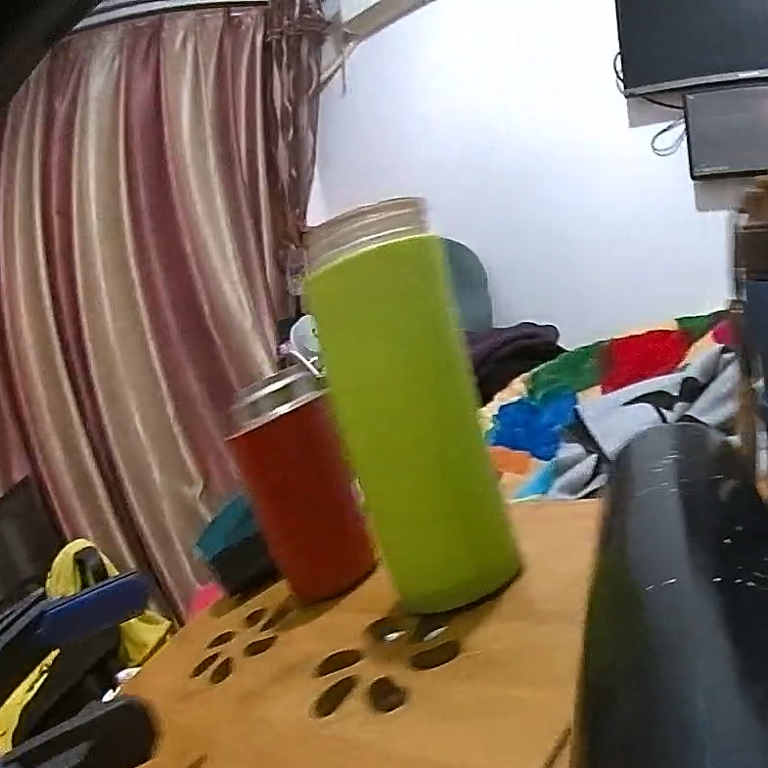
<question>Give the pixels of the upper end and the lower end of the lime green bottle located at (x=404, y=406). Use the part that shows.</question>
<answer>(x=360, y=207) and (x=469, y=603)</answer>
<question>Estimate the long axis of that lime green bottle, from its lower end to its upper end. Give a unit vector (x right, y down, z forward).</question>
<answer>(-0.31, -0.95, -0.07)</answer>
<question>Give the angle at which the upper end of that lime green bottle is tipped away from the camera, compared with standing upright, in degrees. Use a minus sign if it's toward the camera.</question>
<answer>1</answer>
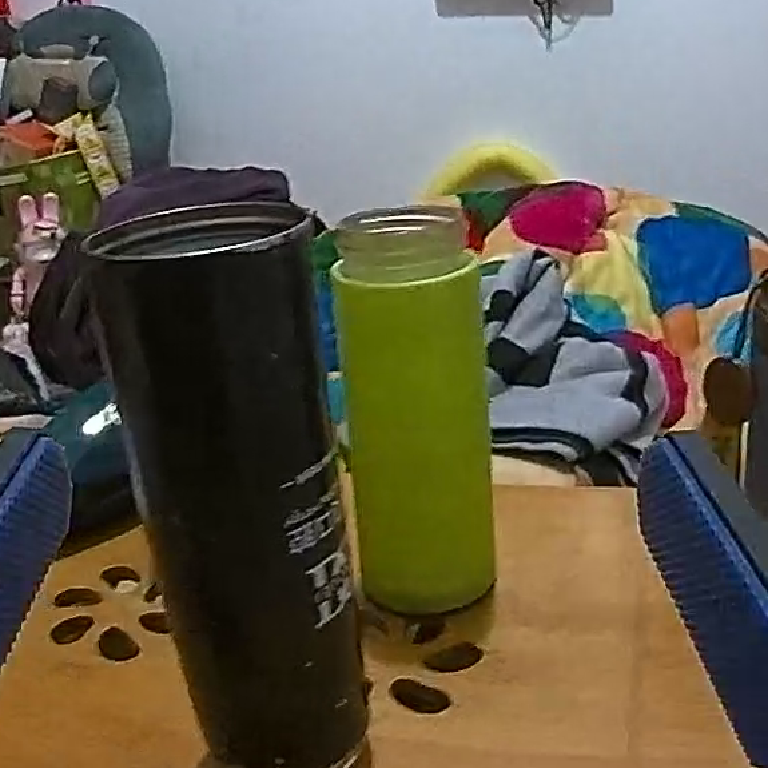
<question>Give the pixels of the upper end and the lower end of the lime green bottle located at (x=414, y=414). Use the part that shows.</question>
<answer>(x=395, y=208) and (x=431, y=618)</answer>
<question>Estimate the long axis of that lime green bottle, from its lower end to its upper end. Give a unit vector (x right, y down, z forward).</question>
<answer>(-0.09, -0.92, -0.39)</answer>
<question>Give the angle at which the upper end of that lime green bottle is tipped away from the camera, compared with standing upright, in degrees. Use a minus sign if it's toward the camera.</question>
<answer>1</answer>
